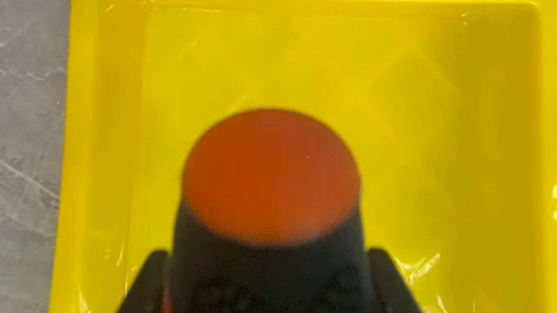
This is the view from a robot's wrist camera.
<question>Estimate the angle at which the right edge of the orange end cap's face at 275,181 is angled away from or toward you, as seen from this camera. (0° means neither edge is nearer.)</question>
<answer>Away from me by 2°</answer>
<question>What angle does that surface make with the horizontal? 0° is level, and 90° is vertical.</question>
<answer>44°</answer>
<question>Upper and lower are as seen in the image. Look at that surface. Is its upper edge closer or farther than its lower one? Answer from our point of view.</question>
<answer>Farther</answer>
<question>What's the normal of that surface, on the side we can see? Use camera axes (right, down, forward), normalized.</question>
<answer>x=0.03, y=-0.58, z=-0.81</answer>
